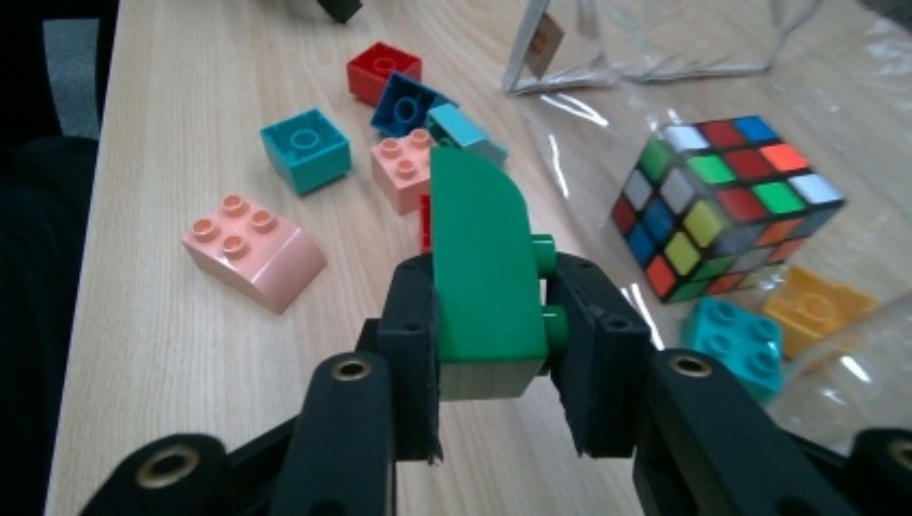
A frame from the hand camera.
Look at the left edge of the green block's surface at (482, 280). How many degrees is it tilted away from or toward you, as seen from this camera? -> Toward by 8 degrees
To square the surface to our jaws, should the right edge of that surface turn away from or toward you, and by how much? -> Turn it toward me by 4 degrees
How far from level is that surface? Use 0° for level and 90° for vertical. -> 4 degrees
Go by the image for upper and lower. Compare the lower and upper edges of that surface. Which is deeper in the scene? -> Upper
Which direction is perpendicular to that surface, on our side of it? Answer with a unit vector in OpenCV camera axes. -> [0.07, -0.52, -0.85]
